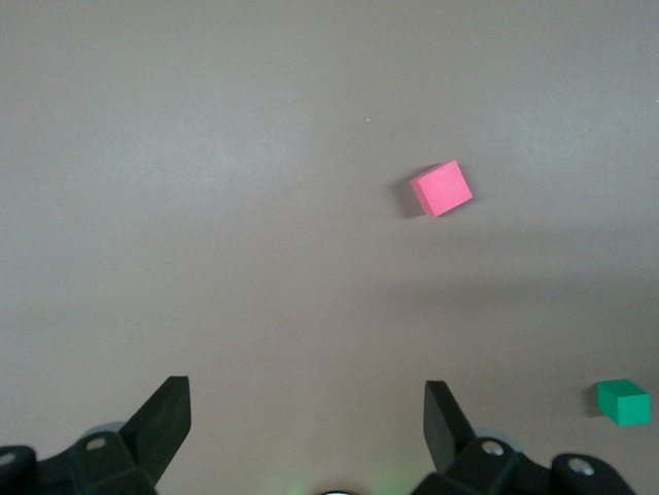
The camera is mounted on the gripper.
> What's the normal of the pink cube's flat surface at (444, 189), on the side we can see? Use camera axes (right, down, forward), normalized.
[-0.09, 0.14, -0.99]
